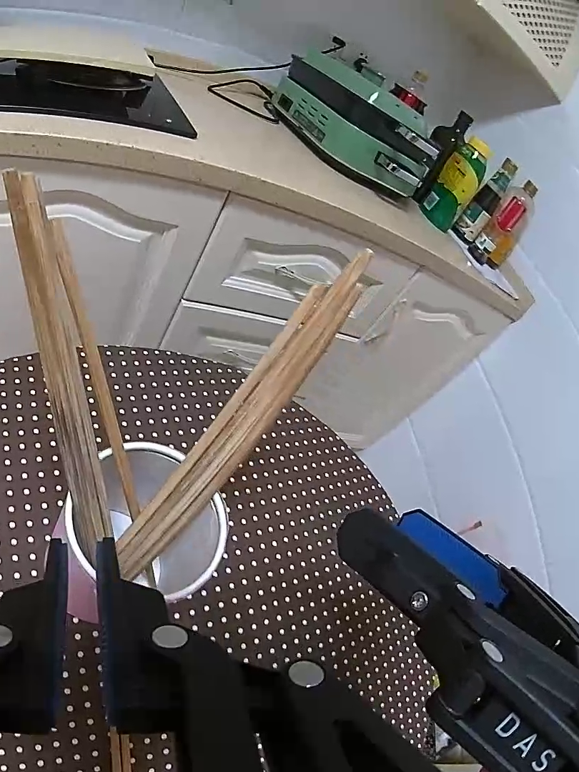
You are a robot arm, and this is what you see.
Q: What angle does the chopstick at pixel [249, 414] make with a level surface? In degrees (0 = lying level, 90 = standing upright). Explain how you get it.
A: Ends: lower [117, 571]; upper [365, 248]
Axis, upper to lower (right, down, forward): (-0.62, 0.78, 0.07)
Up: (0.52, -0.57, -0.63)
Result: 54°.
